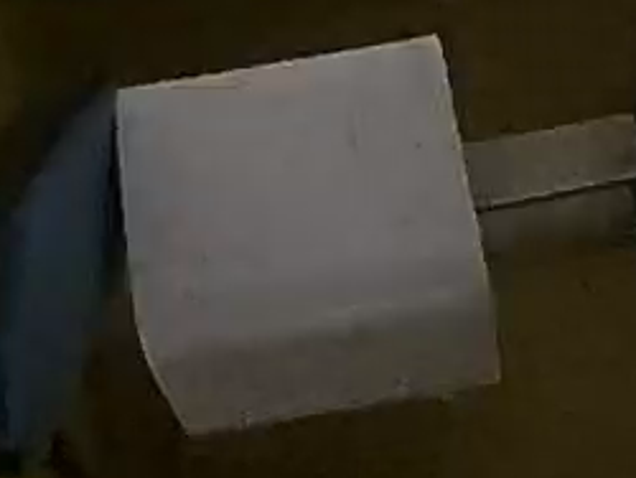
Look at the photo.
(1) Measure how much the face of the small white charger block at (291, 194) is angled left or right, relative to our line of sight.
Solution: 7 deg left
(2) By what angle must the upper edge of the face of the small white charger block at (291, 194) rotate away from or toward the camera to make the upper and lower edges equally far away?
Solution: Turn it 23 deg toward the camera
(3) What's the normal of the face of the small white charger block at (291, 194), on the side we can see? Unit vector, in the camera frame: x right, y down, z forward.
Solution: [-0.10, -0.36, -0.93]
